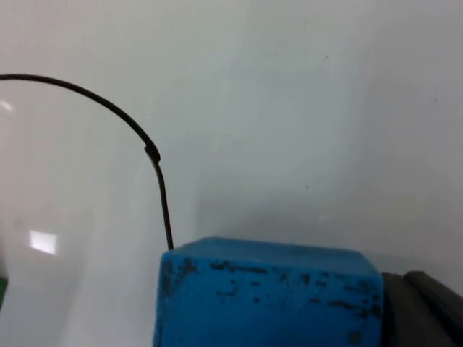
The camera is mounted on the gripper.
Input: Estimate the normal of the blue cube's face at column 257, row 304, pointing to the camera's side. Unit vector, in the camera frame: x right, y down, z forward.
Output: (-0.20, -0.15, -0.97)
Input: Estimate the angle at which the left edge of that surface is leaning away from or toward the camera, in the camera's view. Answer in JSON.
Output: {"direction": "away", "degrees": 8}
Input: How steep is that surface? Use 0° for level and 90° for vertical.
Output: 4 degrees
